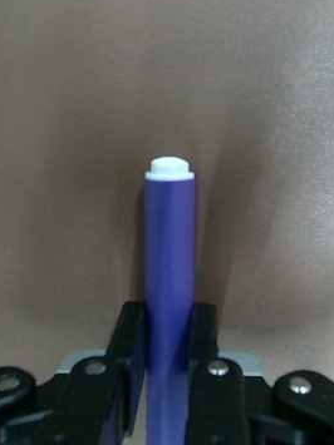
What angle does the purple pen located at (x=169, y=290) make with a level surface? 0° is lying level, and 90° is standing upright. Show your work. Ends: lower (x=166, y=444); upper (x=171, y=157)
Axis, upper to lower (right, down, forward): x=-0.01, y=0.97, z=0.26
Up: x=-0.15, y=0.20, z=-0.97
Result: 3 degrees
